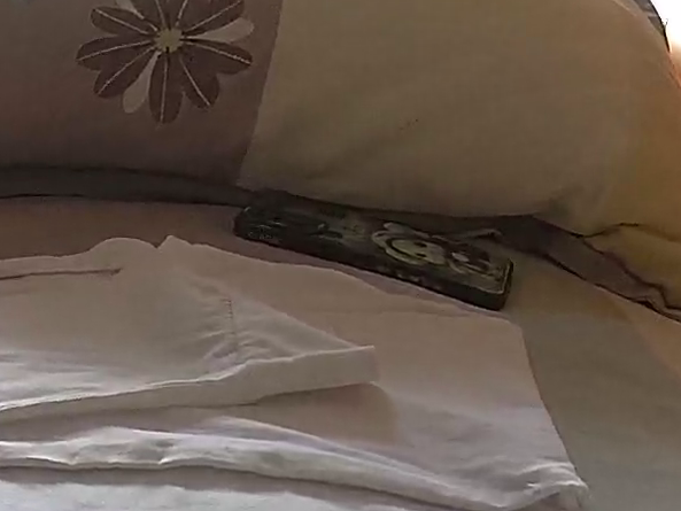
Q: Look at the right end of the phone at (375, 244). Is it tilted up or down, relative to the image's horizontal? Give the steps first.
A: Ends: right (510, 288); left (236, 210)
Result: Down.
